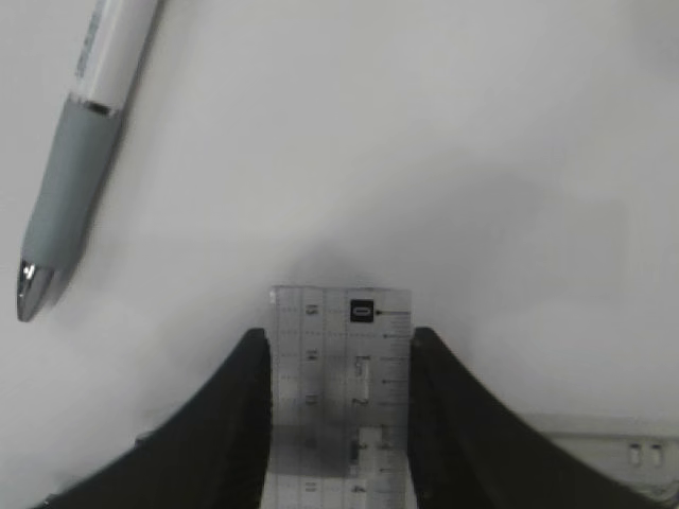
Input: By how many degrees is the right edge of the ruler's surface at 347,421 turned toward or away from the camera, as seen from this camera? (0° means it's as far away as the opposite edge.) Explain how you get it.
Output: Normal (right, down, forward): (-0.08, 0.15, -0.98)
Result: toward by 4°
